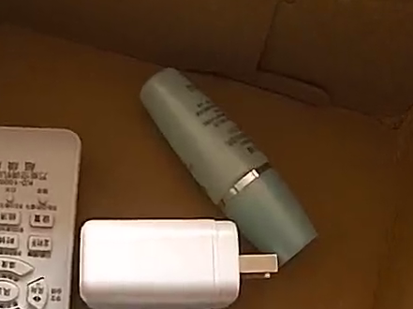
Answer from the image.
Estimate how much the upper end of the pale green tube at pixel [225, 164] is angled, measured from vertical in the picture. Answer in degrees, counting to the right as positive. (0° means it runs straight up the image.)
-39
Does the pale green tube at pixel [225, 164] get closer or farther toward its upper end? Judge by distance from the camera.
Farther.
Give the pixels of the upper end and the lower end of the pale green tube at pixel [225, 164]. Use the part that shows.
[152, 76] and [296, 253]
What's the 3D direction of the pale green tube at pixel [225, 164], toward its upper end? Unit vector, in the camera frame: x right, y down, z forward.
(-0.61, -0.75, 0.26)
